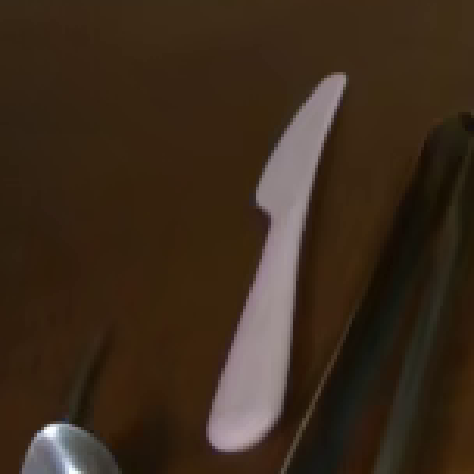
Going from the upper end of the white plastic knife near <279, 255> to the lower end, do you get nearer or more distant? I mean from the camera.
nearer
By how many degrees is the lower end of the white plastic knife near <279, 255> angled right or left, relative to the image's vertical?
11 degrees left
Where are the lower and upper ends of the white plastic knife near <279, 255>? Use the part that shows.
<241, 451> and <315, 68>
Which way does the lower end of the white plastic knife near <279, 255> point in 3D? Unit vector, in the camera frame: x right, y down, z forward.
(-0.14, 0.70, -0.70)
